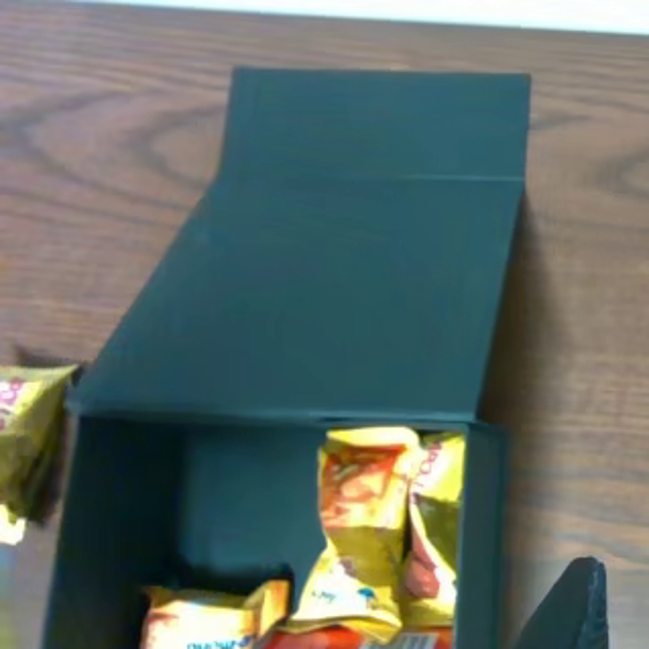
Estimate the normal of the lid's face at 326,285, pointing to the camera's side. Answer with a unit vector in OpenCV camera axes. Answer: x=-0.33, y=-0.64, z=-0.70
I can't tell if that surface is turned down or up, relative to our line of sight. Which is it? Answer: Up.
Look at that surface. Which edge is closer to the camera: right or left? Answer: The right edge.
